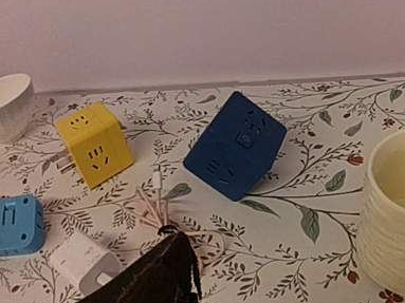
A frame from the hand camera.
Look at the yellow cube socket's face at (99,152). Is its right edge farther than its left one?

Yep

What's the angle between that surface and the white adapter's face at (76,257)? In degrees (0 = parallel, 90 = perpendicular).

90 degrees

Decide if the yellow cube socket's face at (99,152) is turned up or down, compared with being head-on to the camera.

Down

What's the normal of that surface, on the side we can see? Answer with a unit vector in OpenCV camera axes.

(0.59, 0.37, -0.72)

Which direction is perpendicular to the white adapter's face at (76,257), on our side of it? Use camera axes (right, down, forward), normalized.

(-0.23, -0.77, -0.59)

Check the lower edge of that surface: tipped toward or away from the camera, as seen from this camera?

Toward

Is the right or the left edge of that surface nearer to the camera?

Right

